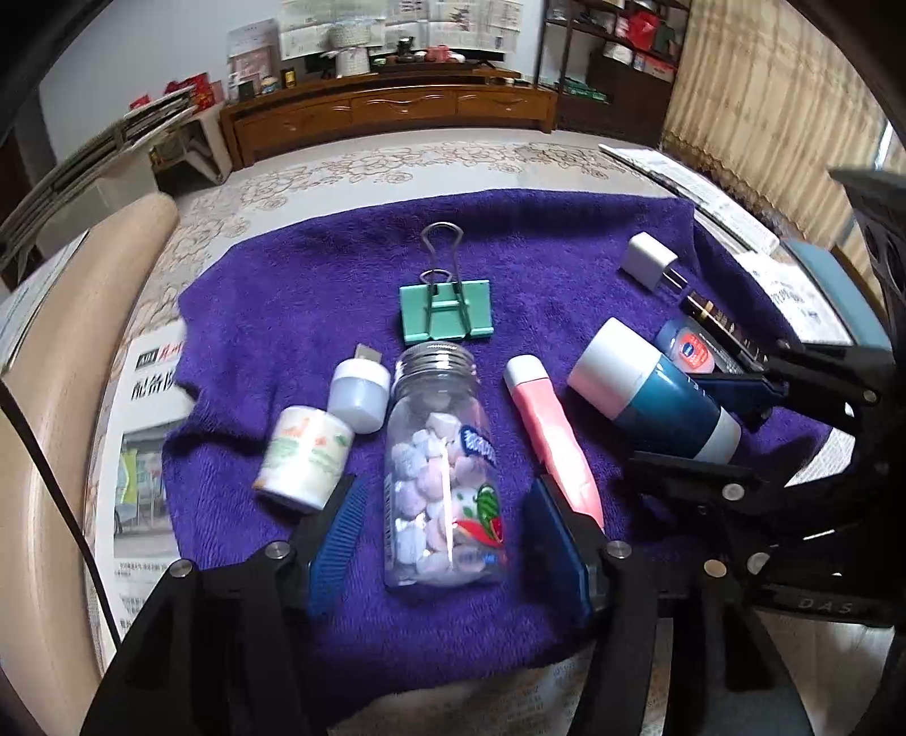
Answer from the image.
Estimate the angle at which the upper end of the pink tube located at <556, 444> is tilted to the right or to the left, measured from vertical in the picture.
to the left by 25 degrees
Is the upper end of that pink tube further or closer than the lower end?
further
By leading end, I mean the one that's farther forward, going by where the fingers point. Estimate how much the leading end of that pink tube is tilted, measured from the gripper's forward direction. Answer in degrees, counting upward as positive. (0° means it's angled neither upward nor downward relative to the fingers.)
41
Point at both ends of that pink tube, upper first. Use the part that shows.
<513, 357> and <596, 531>
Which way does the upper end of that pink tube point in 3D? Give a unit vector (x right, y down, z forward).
[-0.30, -0.76, 0.58]
